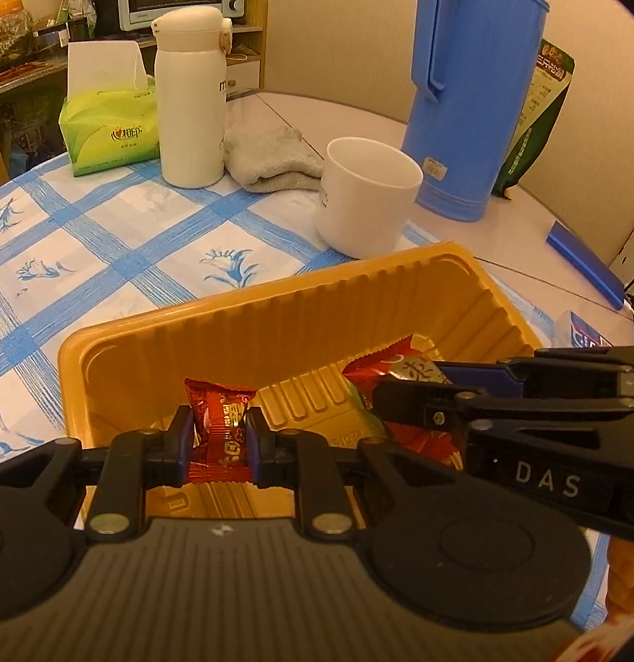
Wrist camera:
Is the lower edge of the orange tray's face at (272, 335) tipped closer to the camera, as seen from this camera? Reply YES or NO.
NO
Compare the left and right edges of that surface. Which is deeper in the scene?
the right edge
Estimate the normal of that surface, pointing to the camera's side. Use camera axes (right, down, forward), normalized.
x=0.50, y=0.58, z=-0.64
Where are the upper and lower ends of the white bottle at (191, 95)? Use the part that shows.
(192, 5) and (192, 188)
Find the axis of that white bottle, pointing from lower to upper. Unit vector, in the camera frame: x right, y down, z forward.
x=0.23, y=-0.61, z=-0.76
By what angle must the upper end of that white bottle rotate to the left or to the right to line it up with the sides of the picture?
0 degrees
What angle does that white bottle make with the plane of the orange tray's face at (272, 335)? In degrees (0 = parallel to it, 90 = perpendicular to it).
15 degrees
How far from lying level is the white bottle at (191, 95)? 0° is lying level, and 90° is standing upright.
88 degrees
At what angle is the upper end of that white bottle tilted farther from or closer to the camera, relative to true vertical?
1 degree farther from the camera
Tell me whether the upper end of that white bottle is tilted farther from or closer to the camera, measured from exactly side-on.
closer to the camera
